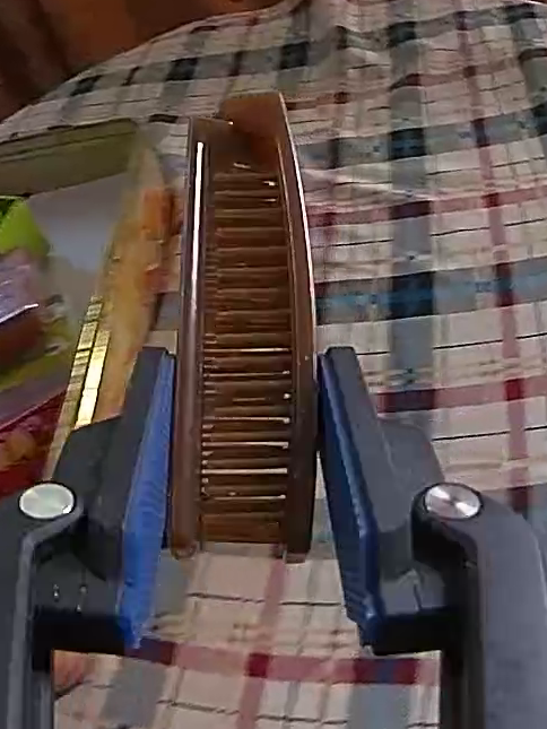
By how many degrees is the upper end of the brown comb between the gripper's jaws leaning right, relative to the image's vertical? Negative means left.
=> 0
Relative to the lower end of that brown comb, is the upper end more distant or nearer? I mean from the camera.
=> more distant
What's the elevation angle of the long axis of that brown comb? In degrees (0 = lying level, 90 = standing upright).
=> 17°
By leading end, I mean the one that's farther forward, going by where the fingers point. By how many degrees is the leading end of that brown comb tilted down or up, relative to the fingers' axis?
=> up by 41°
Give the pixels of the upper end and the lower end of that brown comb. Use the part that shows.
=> (246, 93) and (242, 556)
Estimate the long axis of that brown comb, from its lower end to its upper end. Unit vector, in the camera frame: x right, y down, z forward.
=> [-0.01, -0.94, 0.35]
